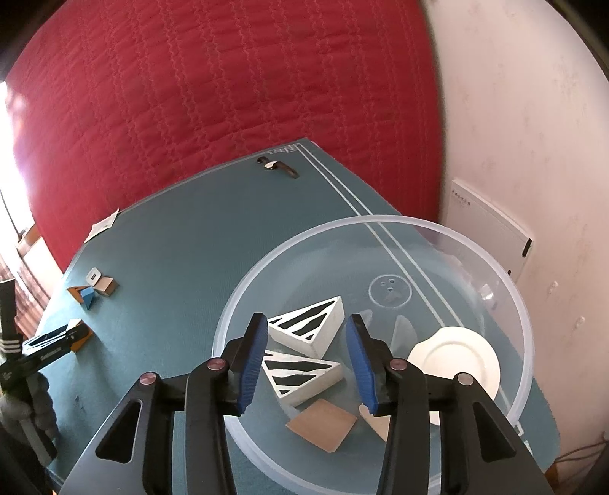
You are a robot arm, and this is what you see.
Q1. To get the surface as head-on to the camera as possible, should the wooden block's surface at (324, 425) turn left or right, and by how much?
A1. turn it 5 degrees left

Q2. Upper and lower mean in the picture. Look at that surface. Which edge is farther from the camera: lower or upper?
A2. upper

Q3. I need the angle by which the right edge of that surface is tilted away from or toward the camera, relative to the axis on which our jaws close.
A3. 1 degree away

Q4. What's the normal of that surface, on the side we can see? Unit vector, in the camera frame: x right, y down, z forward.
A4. (0.01, -0.92, -0.38)

